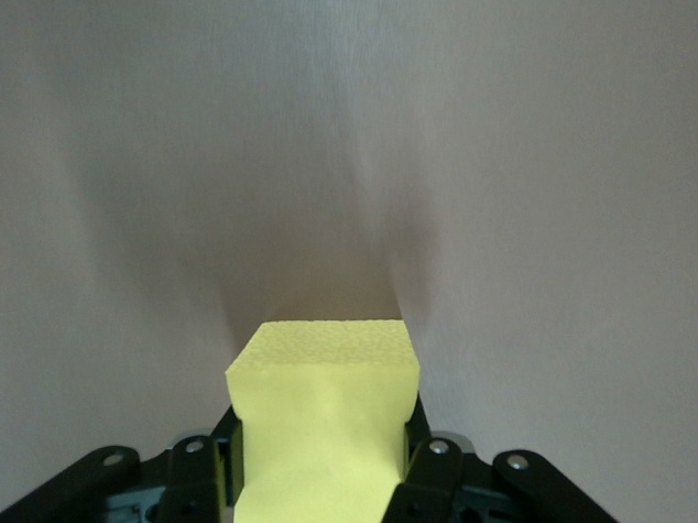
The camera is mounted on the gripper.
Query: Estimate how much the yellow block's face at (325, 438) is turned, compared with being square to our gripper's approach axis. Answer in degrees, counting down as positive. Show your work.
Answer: Normal (right, down, forward): [-0.01, 0.11, -0.99]
Fingers: [0.02, -0.08, 1.00]
Result: 1
